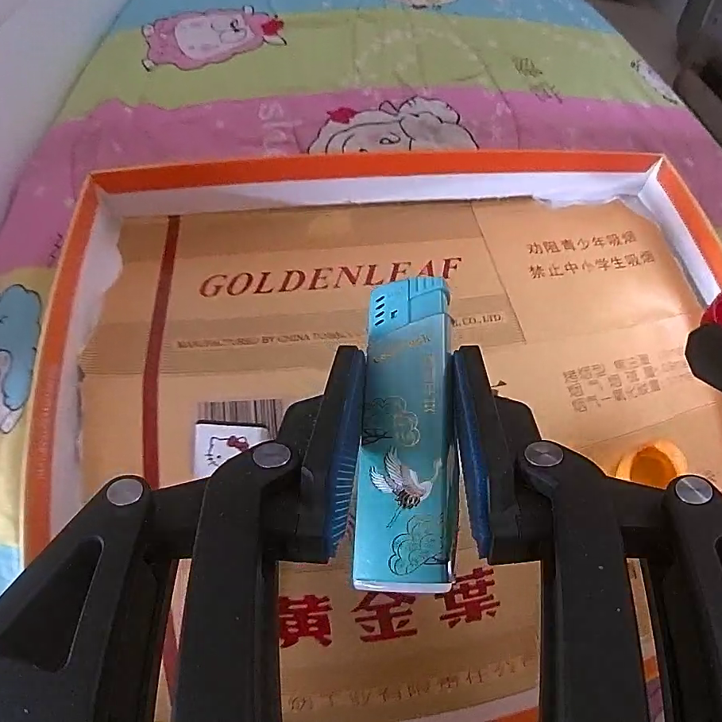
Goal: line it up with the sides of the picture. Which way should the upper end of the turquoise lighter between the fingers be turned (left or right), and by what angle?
Turn it left by 2 degrees

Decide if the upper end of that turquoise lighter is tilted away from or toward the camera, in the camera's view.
Away from the camera

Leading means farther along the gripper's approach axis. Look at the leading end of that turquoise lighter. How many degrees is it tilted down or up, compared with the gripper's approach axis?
Up by 40 degrees

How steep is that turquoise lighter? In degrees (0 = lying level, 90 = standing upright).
7 degrees

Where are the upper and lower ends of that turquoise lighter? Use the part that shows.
412,275 and 401,593

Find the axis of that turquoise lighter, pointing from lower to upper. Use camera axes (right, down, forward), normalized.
[0.07, -0.94, 0.33]

